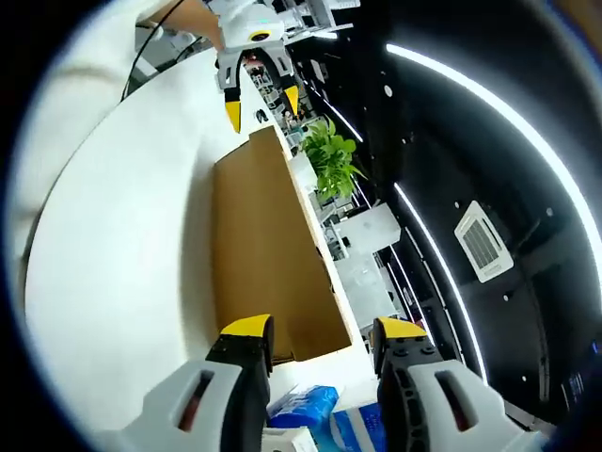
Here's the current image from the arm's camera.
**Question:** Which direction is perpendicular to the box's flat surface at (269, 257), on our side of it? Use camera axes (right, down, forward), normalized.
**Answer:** [-0.38, -0.42, -0.82]

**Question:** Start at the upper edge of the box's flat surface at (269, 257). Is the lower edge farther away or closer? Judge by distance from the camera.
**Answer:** Closer

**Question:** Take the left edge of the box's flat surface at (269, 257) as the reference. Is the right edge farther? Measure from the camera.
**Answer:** No

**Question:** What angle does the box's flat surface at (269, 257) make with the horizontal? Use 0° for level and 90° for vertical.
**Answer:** 89°

